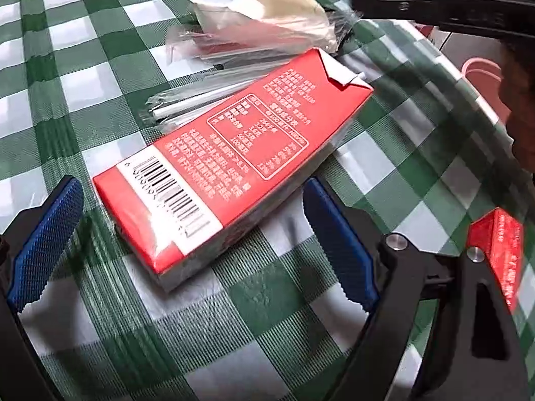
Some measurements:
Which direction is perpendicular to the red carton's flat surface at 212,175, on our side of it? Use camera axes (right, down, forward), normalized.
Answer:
x=0.30, y=-0.37, z=-0.88
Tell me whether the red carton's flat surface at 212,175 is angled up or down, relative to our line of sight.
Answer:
up
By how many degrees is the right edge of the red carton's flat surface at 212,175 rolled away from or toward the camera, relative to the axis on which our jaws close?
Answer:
5° away from the camera
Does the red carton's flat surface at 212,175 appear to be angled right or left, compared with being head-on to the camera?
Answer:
right
